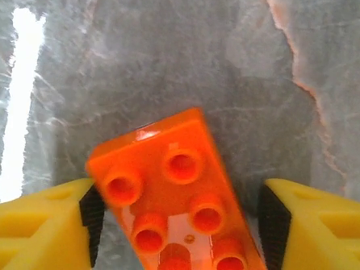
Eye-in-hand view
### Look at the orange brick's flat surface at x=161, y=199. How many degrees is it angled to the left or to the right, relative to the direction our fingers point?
1 degree to the right

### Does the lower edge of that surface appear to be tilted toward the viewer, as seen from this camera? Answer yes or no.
no

